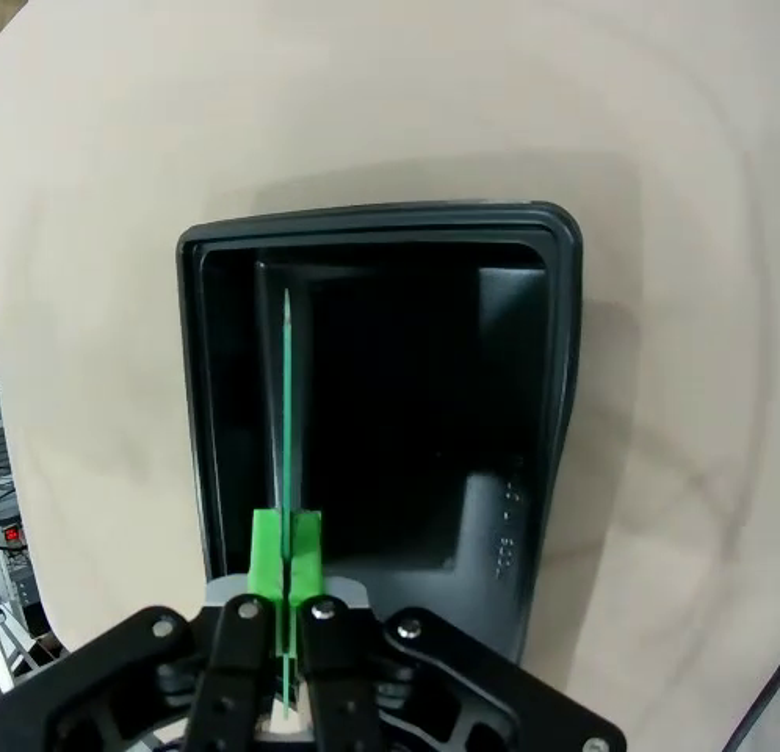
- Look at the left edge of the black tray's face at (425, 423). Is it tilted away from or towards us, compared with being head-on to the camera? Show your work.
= Normal (right, down, forward): [-0.52, 0.19, -0.83]
Result: away from us
